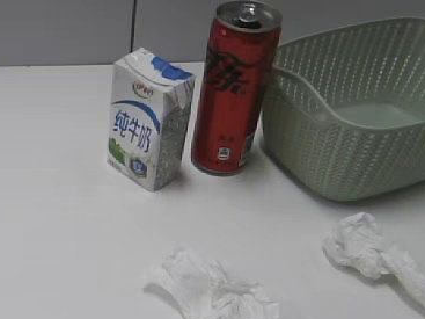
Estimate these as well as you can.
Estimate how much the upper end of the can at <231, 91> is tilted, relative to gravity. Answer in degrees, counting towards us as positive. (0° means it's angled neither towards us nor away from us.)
1
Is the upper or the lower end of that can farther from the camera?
the lower end
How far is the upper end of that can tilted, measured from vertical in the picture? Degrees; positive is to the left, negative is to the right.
-10
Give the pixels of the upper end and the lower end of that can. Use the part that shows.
<247, 0> and <216, 173>
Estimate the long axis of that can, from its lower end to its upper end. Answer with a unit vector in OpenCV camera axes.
[0.12, -0.79, -0.60]
